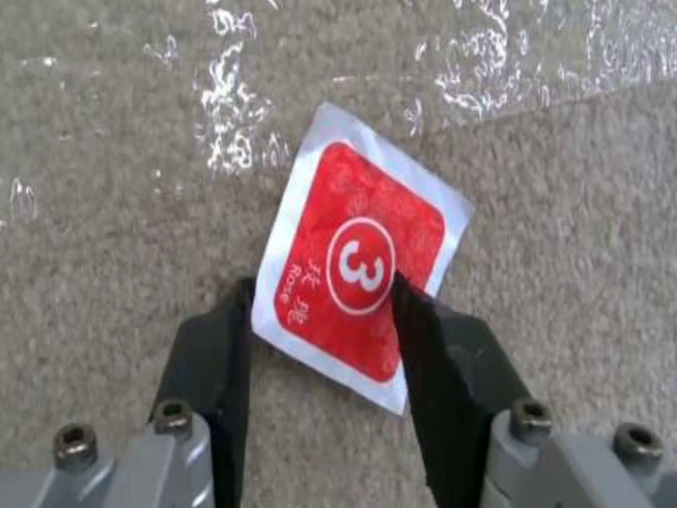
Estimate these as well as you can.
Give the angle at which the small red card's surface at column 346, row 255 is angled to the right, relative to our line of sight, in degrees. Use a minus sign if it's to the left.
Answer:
20
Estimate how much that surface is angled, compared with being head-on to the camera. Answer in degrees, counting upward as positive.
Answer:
-1
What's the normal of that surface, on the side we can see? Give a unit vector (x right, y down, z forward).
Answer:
x=0.33, y=0.02, z=-0.94
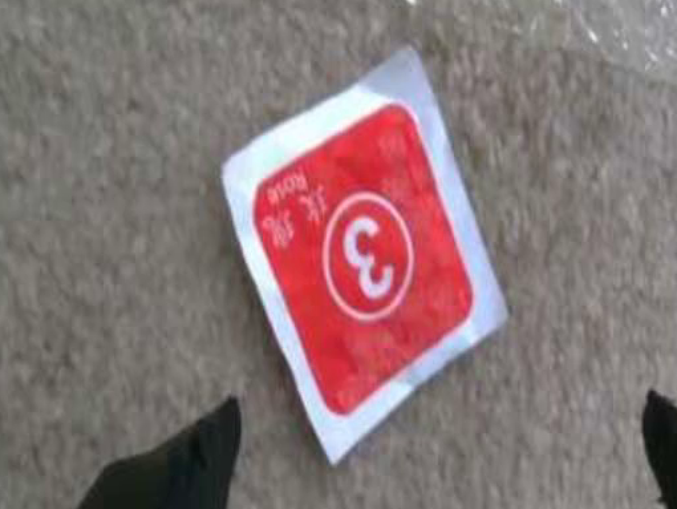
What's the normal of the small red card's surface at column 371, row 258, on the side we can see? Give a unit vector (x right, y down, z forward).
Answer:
x=0.30, y=-0.10, z=-0.95
